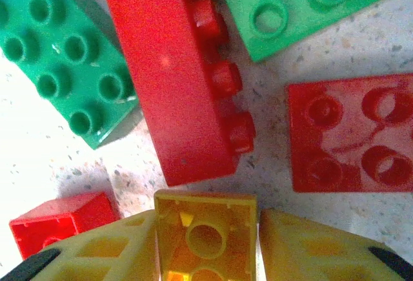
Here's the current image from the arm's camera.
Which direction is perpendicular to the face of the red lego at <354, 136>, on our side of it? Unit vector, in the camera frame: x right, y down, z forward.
[-0.19, 0.18, -0.96]
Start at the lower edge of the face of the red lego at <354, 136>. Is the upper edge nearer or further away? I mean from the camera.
nearer
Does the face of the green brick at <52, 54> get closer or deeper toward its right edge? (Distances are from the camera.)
closer
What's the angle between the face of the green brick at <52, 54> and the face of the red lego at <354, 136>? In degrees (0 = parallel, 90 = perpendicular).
3°
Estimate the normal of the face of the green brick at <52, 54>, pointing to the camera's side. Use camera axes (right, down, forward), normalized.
[-0.22, 0.23, -0.95]
